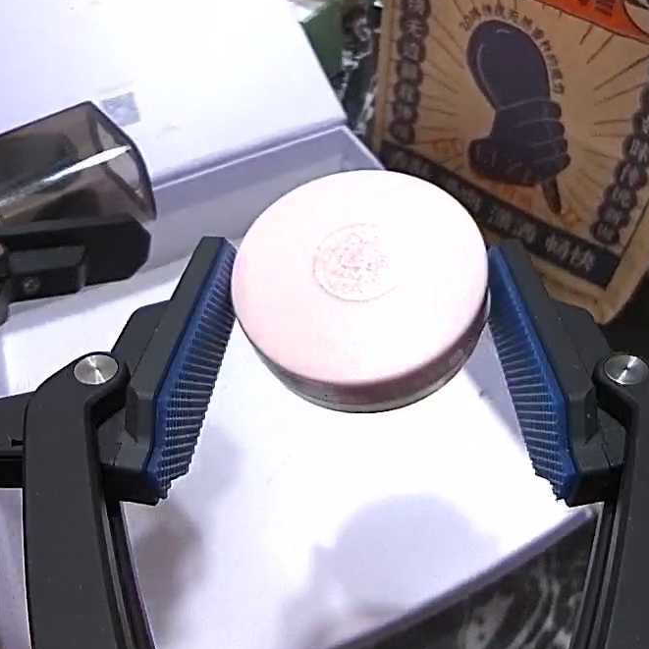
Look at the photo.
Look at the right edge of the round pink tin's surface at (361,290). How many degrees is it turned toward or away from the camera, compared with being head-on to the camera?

Toward the camera by 7°.

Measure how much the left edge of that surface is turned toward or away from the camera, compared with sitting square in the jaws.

Away from the camera by 6°.

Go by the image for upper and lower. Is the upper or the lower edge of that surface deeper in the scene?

The upper edge.

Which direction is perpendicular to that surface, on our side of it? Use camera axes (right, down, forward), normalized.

x=-0.15, y=-0.43, z=-0.89

